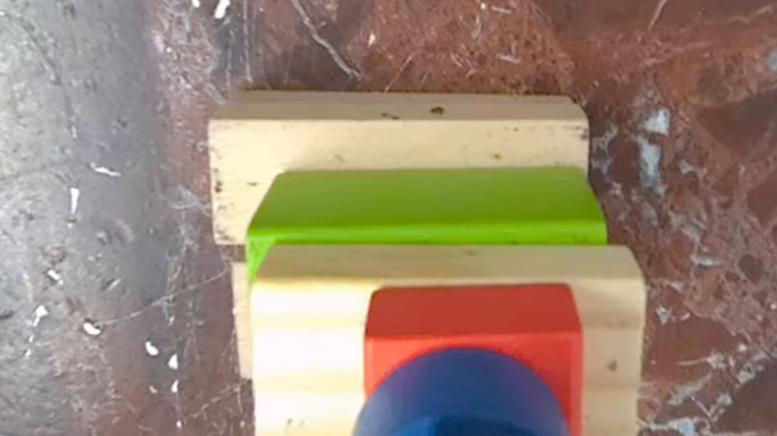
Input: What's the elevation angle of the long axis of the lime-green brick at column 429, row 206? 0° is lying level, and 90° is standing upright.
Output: 2°
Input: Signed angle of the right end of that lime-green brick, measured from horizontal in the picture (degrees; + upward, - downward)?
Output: 2
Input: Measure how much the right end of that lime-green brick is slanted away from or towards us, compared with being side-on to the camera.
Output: 0°
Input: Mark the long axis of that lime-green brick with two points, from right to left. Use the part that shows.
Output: column 605, row 201 and column 248, row 211
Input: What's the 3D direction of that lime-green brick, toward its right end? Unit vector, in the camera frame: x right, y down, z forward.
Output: [1.00, -0.02, -0.04]
